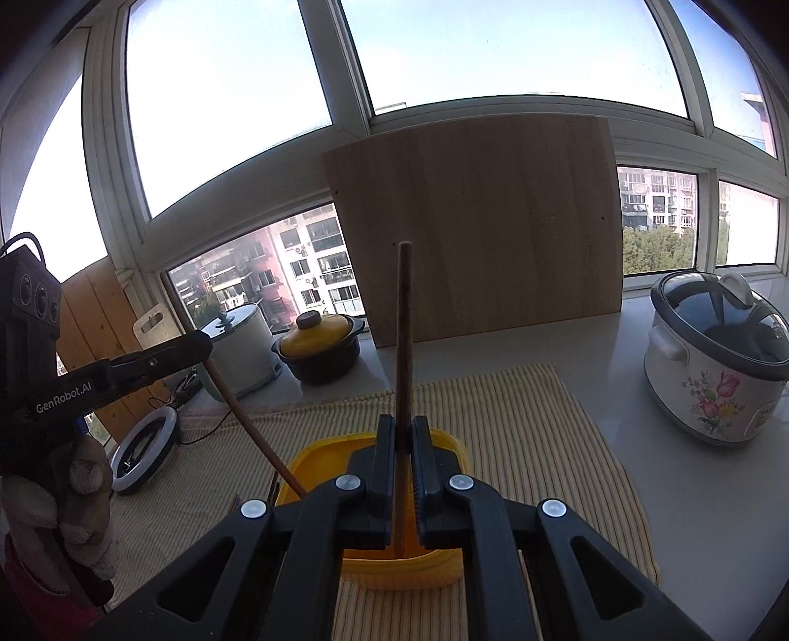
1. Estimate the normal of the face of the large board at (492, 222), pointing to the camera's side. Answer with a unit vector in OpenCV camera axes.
x=-0.12, y=0.41, z=-0.90
